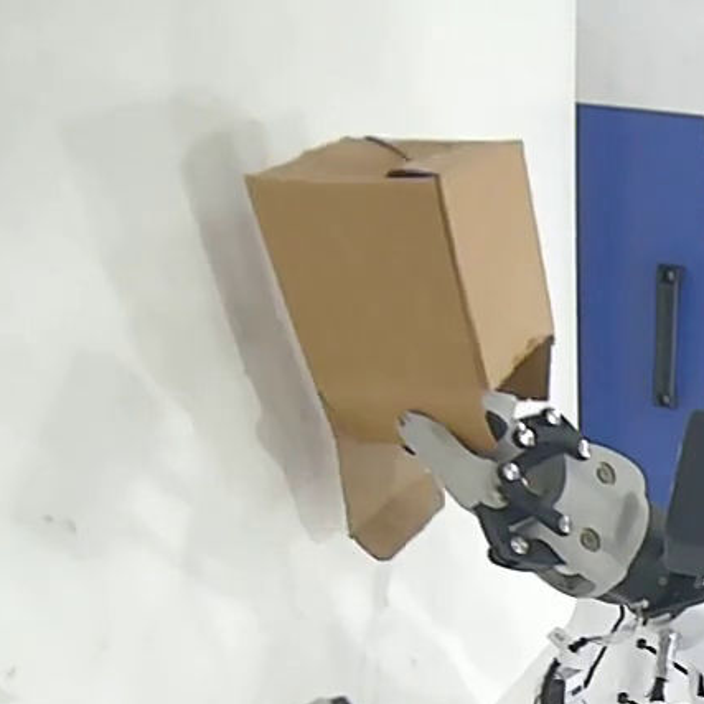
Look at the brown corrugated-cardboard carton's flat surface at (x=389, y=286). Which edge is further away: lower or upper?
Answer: lower
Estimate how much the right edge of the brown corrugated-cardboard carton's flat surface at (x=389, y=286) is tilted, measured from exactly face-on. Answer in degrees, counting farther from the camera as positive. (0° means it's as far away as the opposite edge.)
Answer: -32
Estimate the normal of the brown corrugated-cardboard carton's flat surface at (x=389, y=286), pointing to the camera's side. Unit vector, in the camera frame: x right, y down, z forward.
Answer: [-0.53, 0.40, -0.75]
